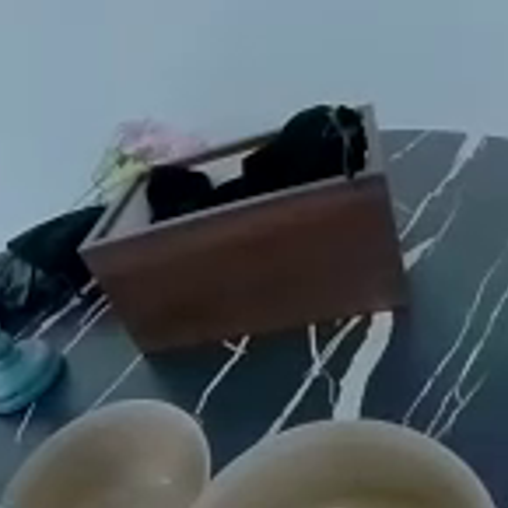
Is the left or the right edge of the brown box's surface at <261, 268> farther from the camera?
left
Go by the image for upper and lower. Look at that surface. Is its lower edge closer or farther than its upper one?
farther
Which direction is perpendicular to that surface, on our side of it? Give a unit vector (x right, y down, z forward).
(-0.13, 0.55, -0.83)
